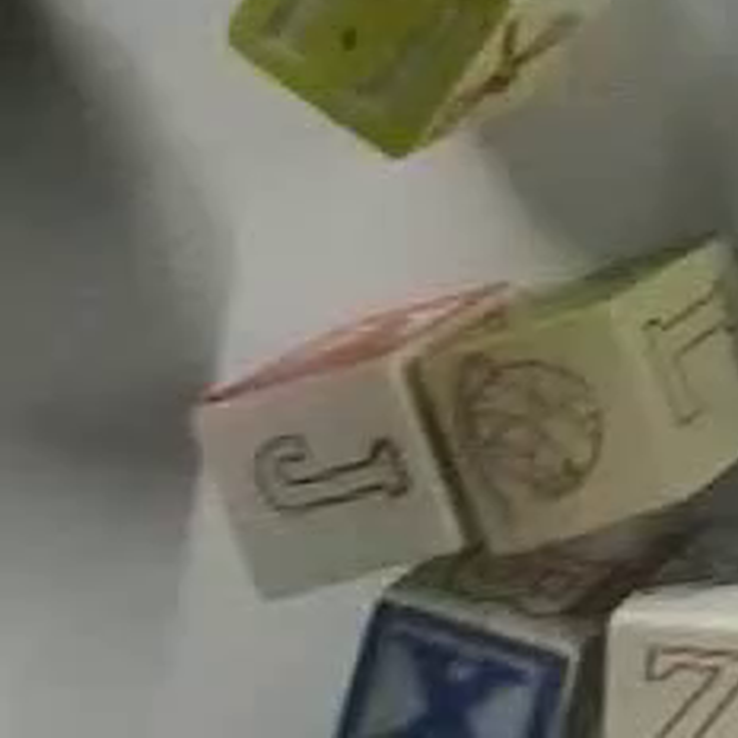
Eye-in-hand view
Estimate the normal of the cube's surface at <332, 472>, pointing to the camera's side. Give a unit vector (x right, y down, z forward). [-0.60, 0.37, -0.71]
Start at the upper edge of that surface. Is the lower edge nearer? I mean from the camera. no
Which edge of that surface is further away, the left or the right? the left edge
